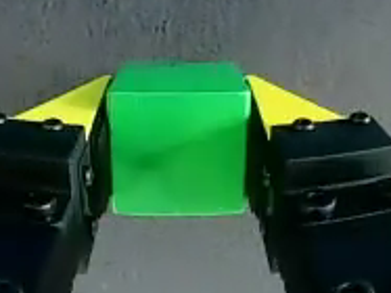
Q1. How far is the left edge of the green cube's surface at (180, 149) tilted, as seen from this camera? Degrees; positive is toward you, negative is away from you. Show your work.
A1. Normal (right, down, forward): (0.05, 0.38, -0.92)
Result: 1

